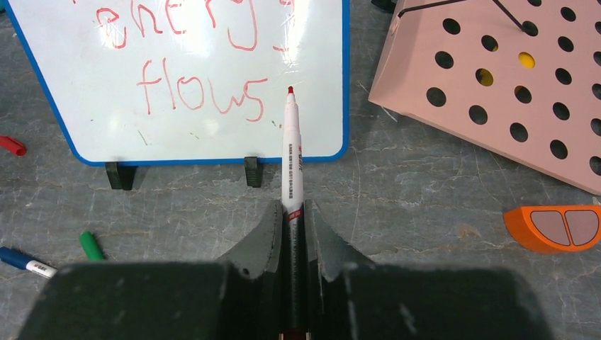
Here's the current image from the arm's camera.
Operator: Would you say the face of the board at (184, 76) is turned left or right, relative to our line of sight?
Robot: left
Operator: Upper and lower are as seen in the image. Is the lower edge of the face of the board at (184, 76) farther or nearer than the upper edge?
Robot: farther
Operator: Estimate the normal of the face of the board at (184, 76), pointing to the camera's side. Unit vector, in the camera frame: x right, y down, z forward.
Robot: [-0.09, 0.47, -0.88]
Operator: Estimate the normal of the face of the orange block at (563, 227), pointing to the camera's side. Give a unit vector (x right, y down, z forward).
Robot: [-0.10, -0.34, -0.93]
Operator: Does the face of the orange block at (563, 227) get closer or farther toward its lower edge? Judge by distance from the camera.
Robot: closer
